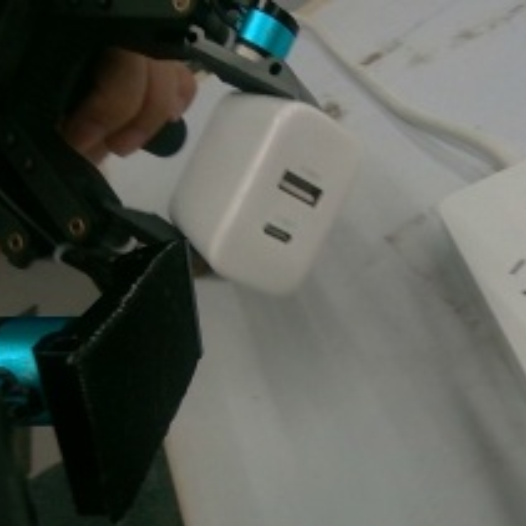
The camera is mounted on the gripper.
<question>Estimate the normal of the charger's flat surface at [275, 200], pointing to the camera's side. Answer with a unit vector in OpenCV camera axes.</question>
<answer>x=0.28, y=0.28, z=-0.92</answer>
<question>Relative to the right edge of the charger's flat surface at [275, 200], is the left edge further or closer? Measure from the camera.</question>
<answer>closer</answer>
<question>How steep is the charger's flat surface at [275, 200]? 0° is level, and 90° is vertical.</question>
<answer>75 deg</answer>
